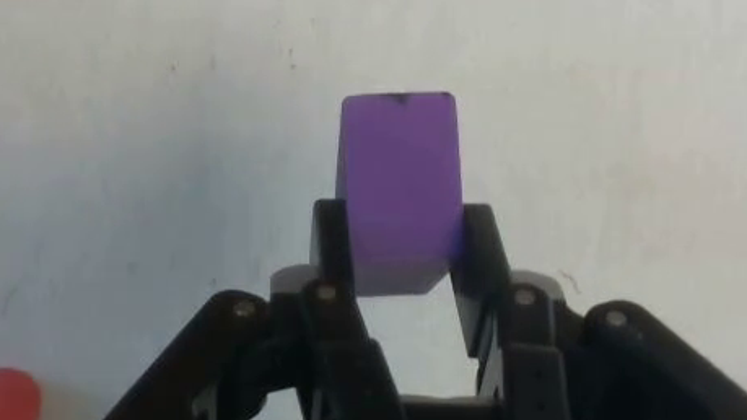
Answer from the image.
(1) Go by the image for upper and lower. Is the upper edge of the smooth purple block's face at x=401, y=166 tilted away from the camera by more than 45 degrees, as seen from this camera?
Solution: No
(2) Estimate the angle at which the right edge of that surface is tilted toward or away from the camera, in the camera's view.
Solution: Away by 8 degrees
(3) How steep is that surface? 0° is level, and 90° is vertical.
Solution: 46 degrees
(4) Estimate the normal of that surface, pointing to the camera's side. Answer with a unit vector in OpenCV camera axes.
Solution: x=0.11, y=-0.34, z=-0.93
